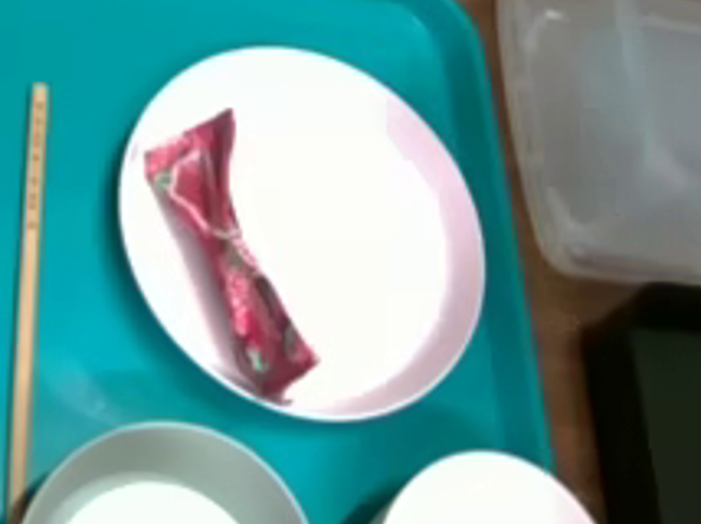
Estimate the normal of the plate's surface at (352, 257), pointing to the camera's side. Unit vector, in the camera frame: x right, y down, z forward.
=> [0.46, -0.34, -0.82]
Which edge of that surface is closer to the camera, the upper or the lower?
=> lower
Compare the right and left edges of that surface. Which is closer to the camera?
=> left
